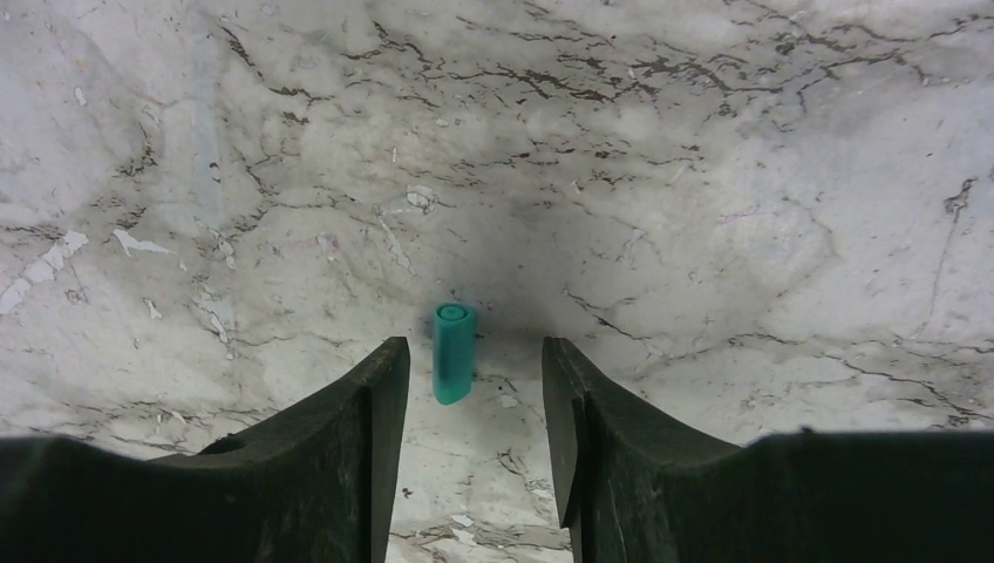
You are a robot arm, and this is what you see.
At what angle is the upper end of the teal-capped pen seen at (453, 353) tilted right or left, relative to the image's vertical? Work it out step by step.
Ends: upper (456, 303); lower (449, 404)
Result: Right by 4 degrees.
